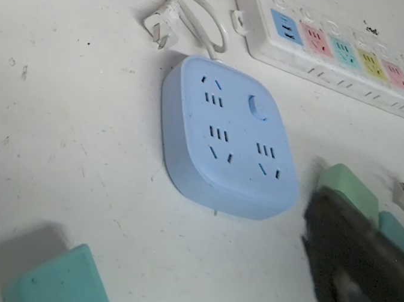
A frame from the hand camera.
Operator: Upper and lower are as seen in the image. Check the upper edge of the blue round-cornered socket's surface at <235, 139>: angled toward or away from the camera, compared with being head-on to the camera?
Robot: away from the camera
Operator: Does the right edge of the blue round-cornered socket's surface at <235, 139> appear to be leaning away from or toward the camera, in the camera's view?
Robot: away from the camera
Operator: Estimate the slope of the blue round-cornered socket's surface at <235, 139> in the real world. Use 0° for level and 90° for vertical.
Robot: 0 degrees
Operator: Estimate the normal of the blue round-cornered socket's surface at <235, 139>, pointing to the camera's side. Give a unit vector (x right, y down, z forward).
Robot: (0.60, -0.38, -0.70)
